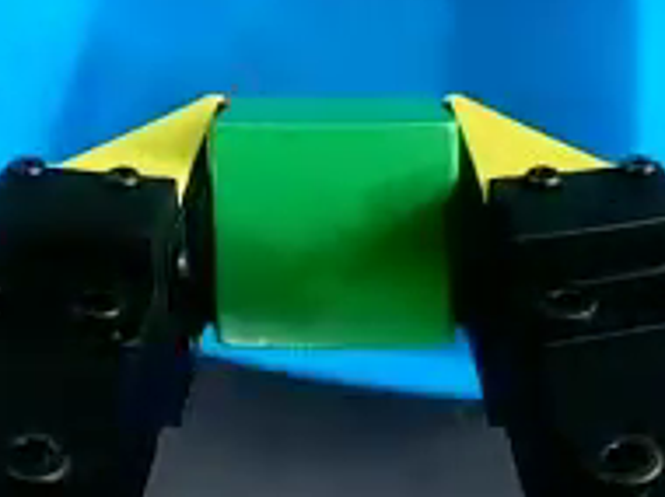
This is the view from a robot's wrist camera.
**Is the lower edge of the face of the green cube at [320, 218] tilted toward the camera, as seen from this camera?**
No.

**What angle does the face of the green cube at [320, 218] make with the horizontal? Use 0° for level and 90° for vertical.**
22°.

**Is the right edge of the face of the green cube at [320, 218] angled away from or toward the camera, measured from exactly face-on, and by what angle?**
Away by 2°.

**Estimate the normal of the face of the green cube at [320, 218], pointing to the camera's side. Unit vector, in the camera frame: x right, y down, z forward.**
[0.05, 0.18, -0.98]

